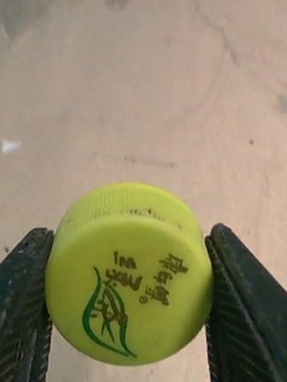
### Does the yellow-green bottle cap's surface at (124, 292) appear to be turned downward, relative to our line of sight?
Yes.

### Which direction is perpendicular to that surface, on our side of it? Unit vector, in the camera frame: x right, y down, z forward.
(0.02, 0.39, -0.92)

